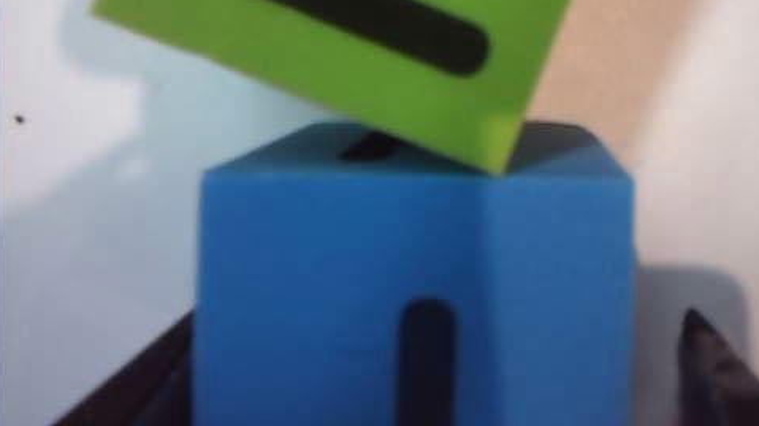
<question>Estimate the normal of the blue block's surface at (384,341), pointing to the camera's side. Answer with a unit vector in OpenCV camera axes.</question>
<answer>(-0.15, 0.27, -0.95)</answer>
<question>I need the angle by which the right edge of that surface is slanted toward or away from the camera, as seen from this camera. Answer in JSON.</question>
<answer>{"direction": "toward", "degrees": 8}</answer>
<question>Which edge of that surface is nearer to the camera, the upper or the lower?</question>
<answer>upper</answer>
